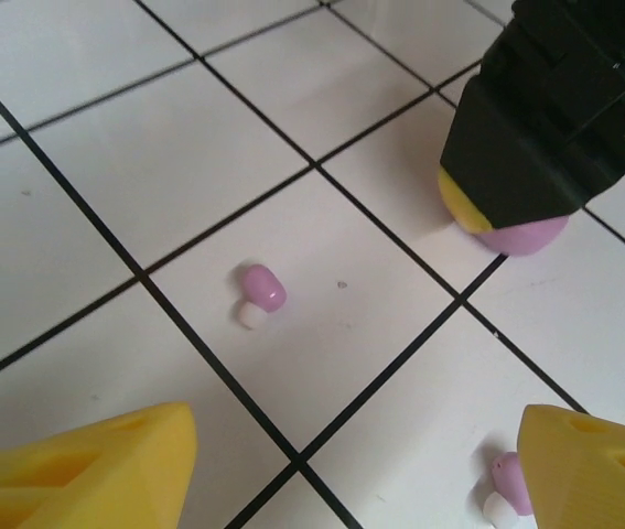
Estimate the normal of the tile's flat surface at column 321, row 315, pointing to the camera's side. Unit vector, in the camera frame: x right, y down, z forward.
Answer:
(0.08, -0.47, -0.88)
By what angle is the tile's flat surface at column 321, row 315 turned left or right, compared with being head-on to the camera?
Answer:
right by 6°
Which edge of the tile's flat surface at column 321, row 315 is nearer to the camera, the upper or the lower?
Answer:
lower
